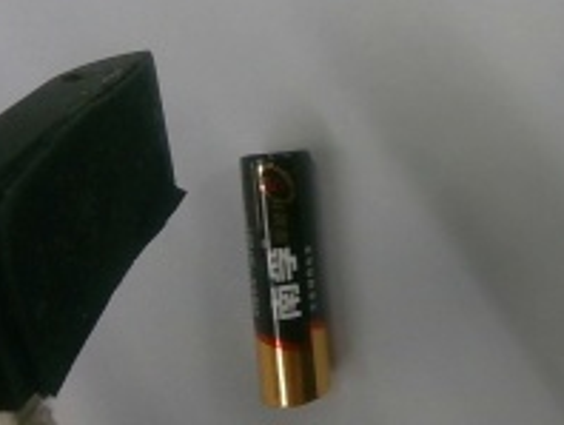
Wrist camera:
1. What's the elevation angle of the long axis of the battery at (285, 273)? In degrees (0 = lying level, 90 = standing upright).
0°
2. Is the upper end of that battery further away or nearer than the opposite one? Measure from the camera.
Nearer
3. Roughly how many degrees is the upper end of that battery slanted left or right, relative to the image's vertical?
Left by 6°
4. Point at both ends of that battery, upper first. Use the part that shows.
(273, 152) and (298, 406)
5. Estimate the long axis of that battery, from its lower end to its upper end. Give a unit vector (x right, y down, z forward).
[-0.12, -0.98, -0.14]
